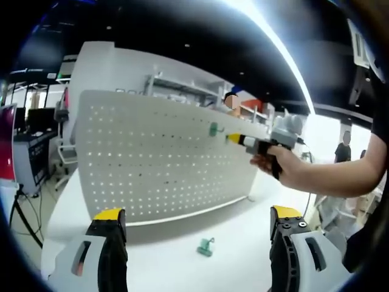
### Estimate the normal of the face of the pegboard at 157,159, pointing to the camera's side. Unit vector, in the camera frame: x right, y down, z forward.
x=0.51, y=0.23, z=-0.83

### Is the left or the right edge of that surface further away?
Right

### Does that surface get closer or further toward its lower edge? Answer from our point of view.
Further

